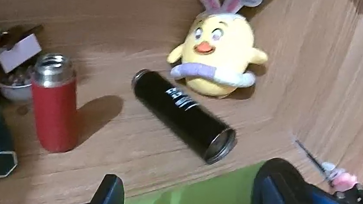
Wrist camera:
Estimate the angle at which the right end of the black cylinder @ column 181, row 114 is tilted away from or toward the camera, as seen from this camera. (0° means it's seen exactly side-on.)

toward by 36°

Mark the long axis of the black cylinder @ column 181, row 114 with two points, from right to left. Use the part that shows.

column 227, row 155 and column 136, row 72

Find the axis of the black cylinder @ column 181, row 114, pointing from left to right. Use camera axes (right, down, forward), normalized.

(0.62, 0.53, -0.58)

